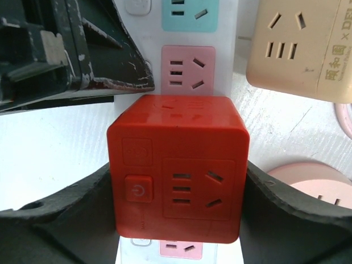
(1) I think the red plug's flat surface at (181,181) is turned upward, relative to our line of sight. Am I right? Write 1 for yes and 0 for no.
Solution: 0
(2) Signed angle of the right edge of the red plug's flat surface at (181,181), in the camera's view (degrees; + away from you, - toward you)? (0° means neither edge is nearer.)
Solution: -3
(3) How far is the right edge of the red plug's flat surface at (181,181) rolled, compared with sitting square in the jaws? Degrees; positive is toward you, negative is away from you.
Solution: 2
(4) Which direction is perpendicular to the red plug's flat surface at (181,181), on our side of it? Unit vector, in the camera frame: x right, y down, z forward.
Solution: x=-0.07, y=0.27, z=-0.96
